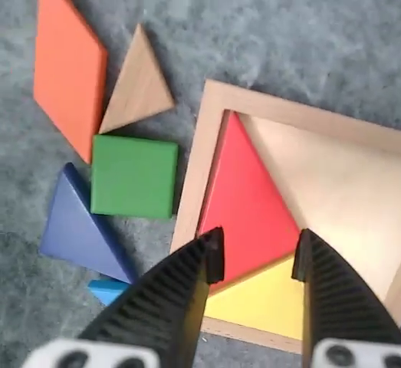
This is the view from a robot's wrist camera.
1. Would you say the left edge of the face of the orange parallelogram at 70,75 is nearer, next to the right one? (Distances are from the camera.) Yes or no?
No.
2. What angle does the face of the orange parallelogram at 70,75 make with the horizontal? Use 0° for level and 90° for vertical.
8°.
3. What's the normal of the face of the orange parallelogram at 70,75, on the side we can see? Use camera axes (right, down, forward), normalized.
x=-0.28, y=0.28, z=-0.92
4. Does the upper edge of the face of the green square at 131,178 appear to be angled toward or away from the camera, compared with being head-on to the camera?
Toward the camera.
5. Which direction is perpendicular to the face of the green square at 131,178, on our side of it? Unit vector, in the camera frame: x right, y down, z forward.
x=0.00, y=0.26, z=-0.97
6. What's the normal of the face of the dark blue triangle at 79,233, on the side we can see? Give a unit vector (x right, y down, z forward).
x=-0.17, y=0.29, z=-0.94
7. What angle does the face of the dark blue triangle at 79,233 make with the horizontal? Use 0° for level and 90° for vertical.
1°.
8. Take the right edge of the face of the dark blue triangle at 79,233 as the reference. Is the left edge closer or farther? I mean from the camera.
Farther.
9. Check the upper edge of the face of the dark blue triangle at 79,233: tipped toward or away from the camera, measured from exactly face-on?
Toward the camera.
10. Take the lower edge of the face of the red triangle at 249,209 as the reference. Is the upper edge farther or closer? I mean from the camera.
Closer.
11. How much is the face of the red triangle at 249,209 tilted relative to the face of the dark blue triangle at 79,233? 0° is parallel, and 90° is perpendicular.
1°.
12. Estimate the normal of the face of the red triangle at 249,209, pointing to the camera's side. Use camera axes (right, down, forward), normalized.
x=-0.15, y=0.29, z=-0.94
